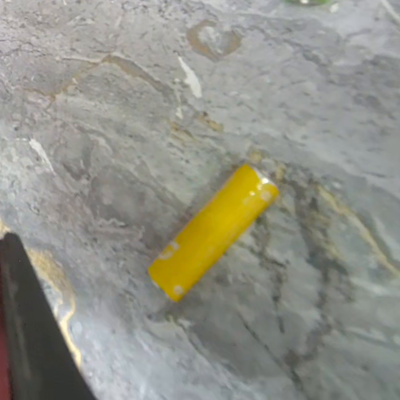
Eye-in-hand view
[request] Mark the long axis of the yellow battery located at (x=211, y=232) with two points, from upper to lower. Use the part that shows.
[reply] (x=263, y=174) and (x=161, y=289)
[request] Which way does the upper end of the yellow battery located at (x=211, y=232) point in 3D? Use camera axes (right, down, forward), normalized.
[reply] [0.66, -0.75, -0.03]
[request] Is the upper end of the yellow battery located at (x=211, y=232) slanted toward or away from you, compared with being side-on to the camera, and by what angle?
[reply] toward by 3°
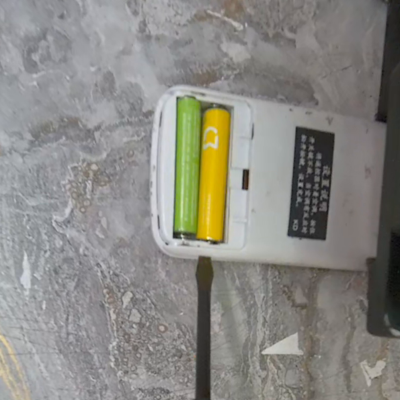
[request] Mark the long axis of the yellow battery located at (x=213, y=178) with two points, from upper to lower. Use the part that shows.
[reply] (x=219, y=106) and (x=209, y=242)
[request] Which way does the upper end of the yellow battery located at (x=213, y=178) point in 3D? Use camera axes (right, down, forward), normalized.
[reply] [0.08, -0.97, 0.21]
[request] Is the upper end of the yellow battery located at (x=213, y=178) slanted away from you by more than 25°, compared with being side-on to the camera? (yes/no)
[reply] no
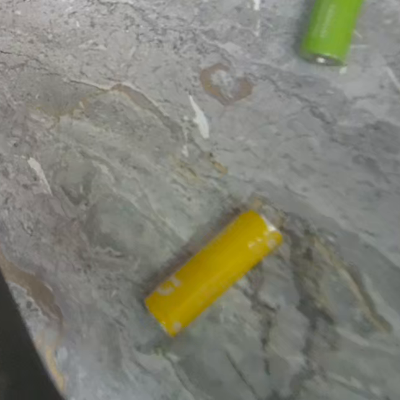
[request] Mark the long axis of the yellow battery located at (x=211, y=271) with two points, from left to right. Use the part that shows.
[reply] (x=156, y=321) and (x=267, y=220)
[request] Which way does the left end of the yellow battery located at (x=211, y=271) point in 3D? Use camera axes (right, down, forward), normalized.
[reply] [-0.70, 0.69, -0.15]
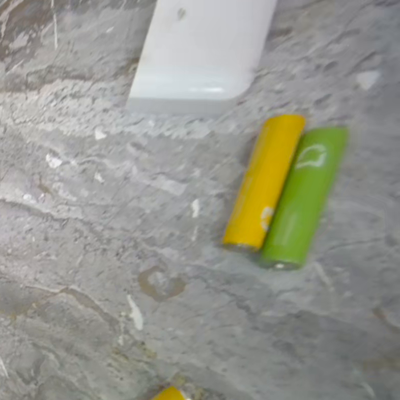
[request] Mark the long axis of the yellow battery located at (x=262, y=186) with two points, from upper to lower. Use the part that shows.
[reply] (x=286, y=114) and (x=240, y=249)
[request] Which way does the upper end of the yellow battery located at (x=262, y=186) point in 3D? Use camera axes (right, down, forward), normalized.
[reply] [0.18, -0.91, 0.38]
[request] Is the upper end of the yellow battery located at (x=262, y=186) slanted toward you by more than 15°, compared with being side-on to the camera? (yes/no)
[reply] no
